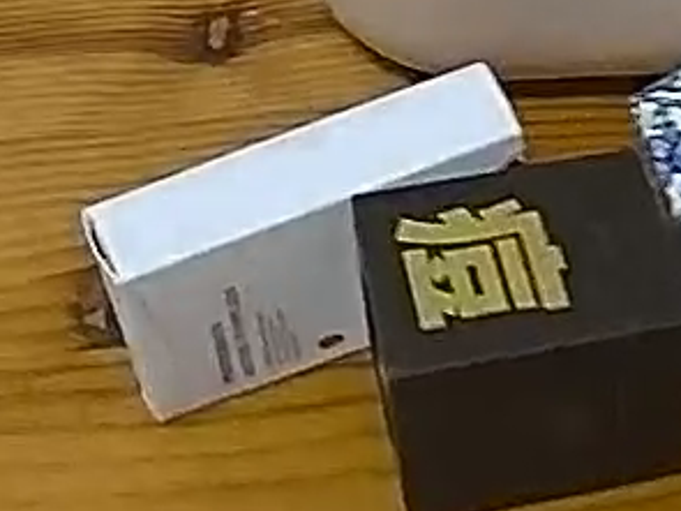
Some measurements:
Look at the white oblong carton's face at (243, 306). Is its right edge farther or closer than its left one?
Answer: farther
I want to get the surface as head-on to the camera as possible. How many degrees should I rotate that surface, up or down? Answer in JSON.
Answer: {"turn": "up", "degrees": 44}
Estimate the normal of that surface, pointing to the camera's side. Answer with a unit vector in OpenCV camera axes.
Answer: [0.32, 0.65, -0.69]
